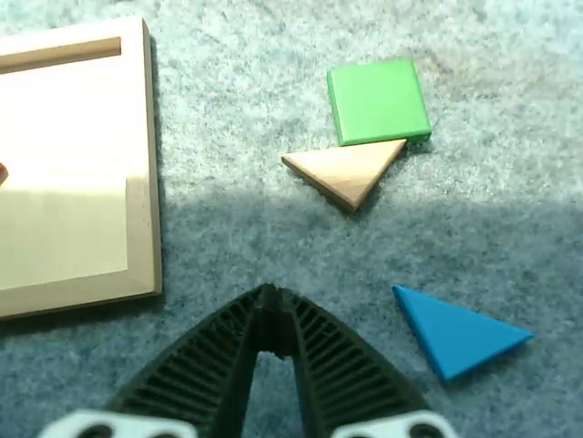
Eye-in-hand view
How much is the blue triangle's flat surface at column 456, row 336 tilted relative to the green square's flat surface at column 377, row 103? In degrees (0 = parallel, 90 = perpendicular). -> 1°.
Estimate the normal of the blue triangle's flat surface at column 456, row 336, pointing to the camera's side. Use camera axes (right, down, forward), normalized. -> x=-0.05, y=-0.31, z=-0.95
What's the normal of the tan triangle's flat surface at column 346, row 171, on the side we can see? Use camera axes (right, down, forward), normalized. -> x=-0.04, y=-0.30, z=-0.95
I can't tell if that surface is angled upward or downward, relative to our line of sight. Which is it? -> Up.
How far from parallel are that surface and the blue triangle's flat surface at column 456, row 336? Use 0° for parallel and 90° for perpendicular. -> 1°.
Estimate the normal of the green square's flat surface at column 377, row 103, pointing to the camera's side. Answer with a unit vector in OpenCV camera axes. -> x=-0.06, y=-0.29, z=-0.95
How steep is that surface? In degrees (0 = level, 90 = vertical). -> 1°.
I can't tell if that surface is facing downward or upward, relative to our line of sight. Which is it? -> Up.
